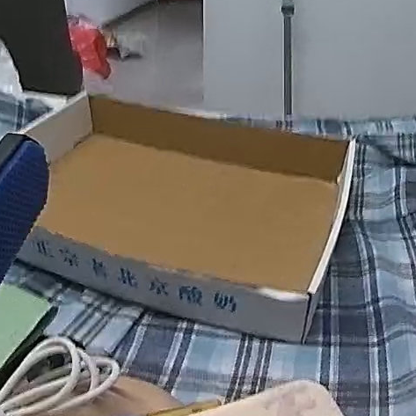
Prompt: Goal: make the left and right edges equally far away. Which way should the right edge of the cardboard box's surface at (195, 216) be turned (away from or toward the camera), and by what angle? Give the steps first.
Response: Normal (right, down, forward): x=0.00, y=-0.82, z=-0.57
Result: turn it away from the camera by 1 deg

